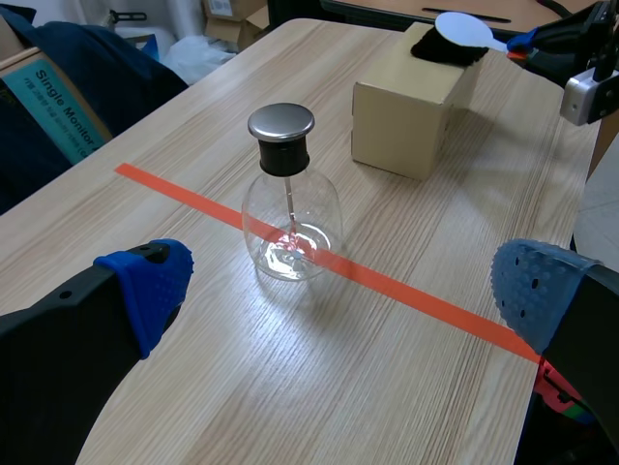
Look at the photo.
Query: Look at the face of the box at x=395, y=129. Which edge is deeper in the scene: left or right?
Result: left
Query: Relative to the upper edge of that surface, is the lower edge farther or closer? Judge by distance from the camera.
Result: farther
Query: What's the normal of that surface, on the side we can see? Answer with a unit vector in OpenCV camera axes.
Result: x=-0.49, y=0.66, z=-0.57
